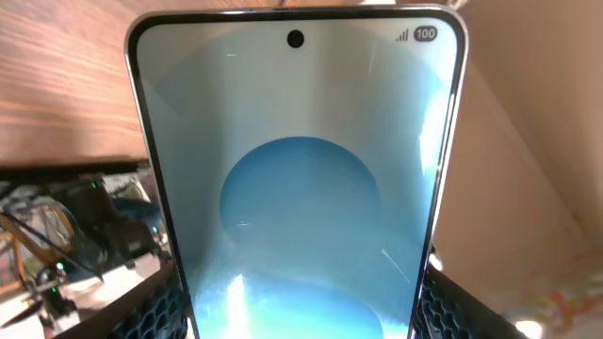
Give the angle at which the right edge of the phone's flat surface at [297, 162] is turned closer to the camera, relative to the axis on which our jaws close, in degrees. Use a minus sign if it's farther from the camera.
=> -1
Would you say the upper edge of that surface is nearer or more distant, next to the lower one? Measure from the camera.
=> Nearer
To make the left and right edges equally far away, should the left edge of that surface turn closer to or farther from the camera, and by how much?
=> 0°
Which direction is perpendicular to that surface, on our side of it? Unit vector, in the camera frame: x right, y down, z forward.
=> x=0.02, y=0.33, z=-0.94
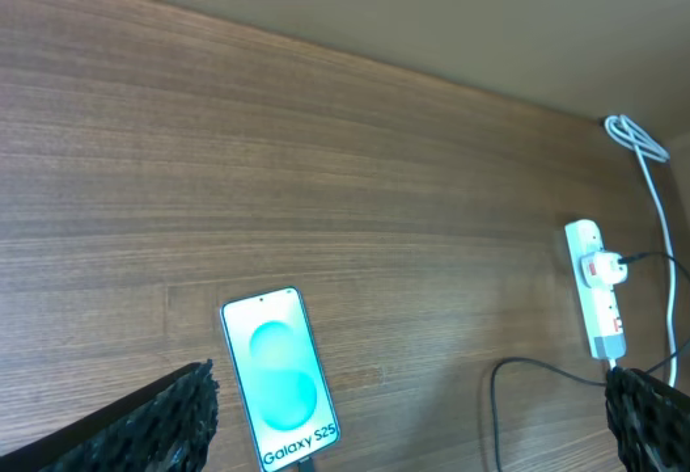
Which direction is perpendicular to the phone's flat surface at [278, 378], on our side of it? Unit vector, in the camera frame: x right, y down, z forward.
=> x=0.36, y=-0.29, z=-0.89
